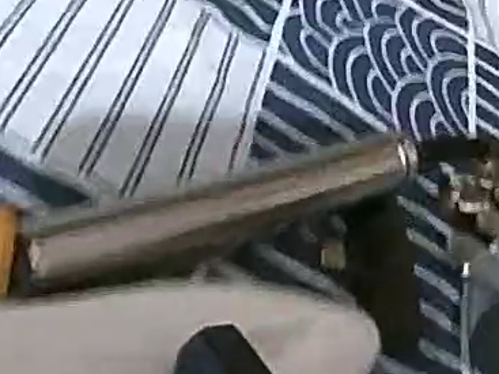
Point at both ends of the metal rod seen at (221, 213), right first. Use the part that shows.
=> (417, 151) and (21, 266)
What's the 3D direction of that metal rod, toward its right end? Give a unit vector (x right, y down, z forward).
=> [0.74, -0.19, 0.65]
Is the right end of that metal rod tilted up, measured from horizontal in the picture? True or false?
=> True.
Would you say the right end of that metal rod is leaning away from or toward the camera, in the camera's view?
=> Away.
